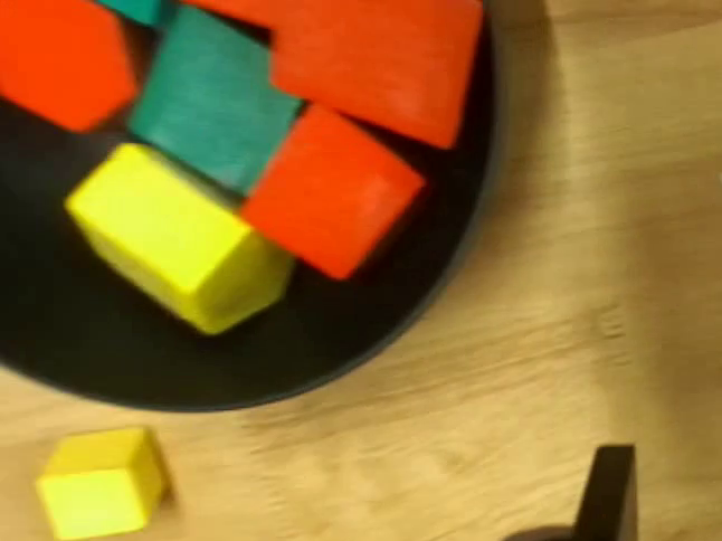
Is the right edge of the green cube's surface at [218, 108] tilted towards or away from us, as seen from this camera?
towards

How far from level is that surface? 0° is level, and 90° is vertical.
2 degrees

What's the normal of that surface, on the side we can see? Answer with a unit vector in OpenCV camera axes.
[-0.31, 0.14, -0.94]

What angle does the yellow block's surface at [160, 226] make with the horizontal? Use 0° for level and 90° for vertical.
19 degrees

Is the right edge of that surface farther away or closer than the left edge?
closer

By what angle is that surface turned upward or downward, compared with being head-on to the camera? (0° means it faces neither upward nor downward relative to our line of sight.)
up by 17 degrees

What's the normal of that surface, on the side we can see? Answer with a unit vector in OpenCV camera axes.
[-0.27, -0.23, -0.94]

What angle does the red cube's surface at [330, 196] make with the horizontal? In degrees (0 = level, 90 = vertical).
17 degrees

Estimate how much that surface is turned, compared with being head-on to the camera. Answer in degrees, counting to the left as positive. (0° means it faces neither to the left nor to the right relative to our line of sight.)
7

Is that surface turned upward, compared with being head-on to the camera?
no

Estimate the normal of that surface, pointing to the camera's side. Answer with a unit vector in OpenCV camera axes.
[-0.09, 0.28, -0.96]

